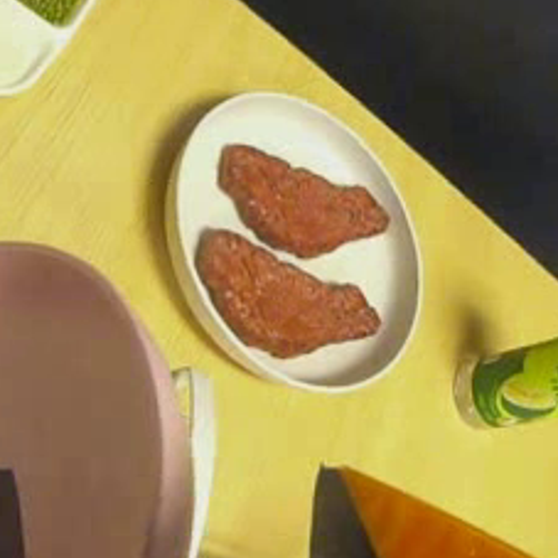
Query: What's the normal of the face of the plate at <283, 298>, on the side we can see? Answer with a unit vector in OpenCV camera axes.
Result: (0.61, -0.29, -0.74)
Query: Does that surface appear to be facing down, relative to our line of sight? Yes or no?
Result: No
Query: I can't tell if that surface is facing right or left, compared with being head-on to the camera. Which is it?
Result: Right
